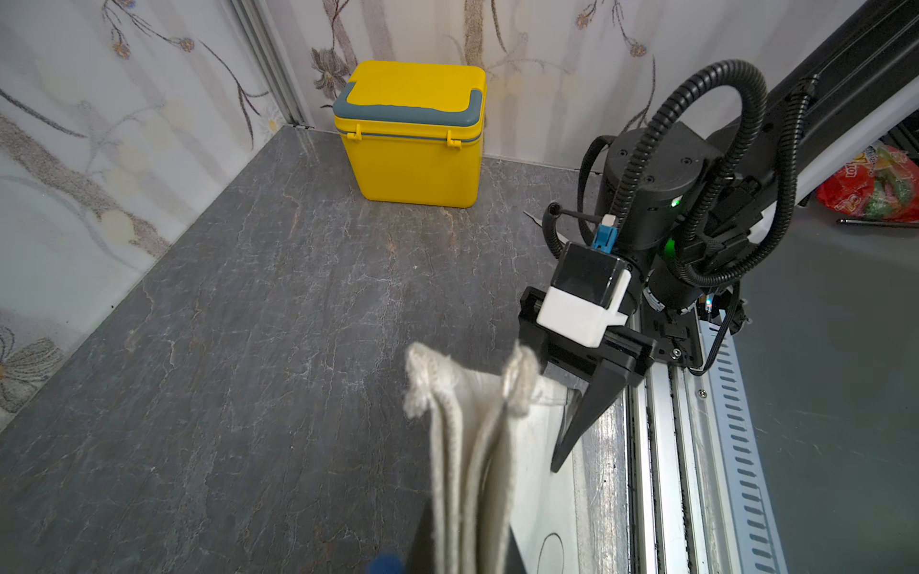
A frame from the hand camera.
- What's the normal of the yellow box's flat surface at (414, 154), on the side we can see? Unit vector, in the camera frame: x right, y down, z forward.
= [-0.11, 0.85, -0.51]
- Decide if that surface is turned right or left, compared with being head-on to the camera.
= Left.
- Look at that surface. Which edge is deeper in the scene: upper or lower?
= The lower edge.
